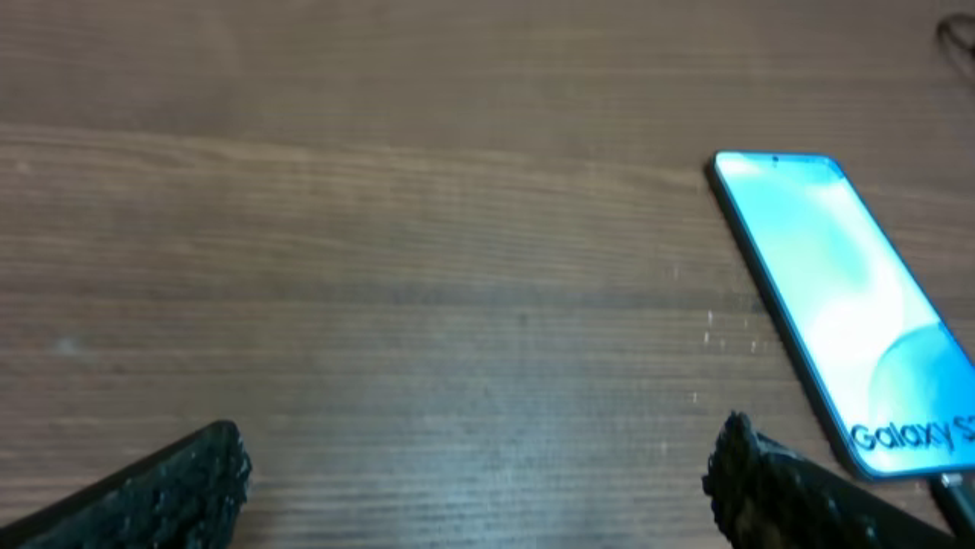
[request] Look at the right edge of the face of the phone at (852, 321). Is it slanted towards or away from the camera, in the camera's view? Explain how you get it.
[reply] Normal (right, down, forward): [0.12, -0.54, -0.83]
Result: Away.
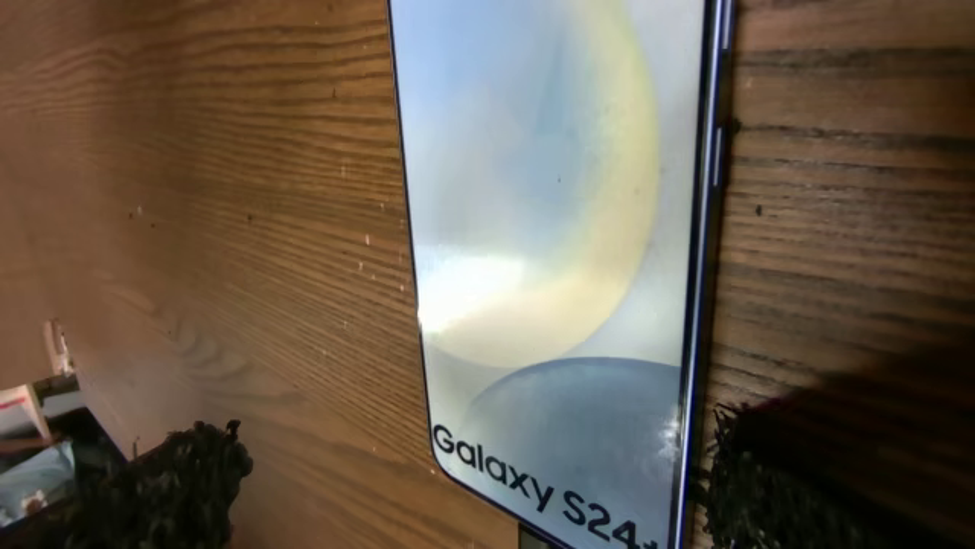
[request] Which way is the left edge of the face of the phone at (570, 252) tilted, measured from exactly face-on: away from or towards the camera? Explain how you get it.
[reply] Normal (right, down, forward): [-0.64, 0.26, -0.72]
Result: Away.
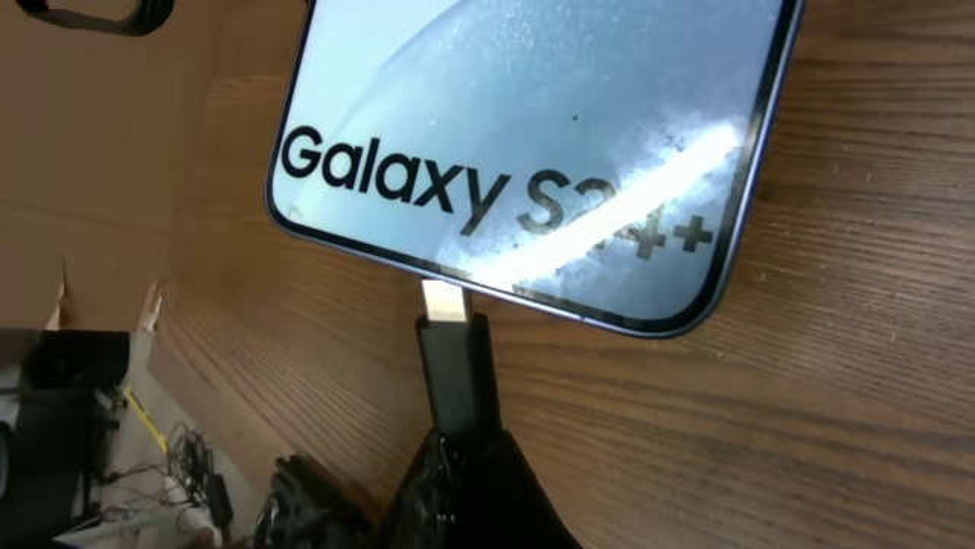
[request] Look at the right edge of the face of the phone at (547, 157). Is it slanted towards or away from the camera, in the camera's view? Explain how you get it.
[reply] Normal (right, down, forward): [-0.32, 0.02, -0.95]
Result: Towards.
